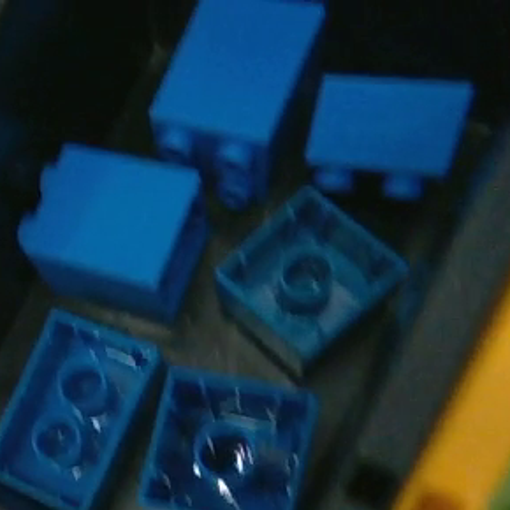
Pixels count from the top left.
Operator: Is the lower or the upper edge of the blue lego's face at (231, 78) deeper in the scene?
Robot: the upper edge
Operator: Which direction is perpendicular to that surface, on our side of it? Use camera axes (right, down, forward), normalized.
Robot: [0.03, -0.40, -0.92]
